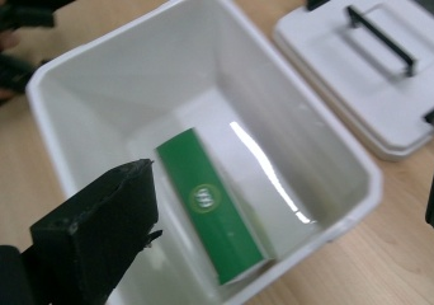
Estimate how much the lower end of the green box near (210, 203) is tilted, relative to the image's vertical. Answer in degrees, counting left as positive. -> -27
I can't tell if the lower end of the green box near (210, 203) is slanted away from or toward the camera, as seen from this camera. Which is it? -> Toward.
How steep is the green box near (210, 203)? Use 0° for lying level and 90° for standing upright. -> 3°.
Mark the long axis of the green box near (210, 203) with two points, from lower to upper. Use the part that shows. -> (246, 272) and (175, 136)
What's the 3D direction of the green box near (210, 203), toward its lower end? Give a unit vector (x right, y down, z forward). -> (0.45, 0.81, -0.37)
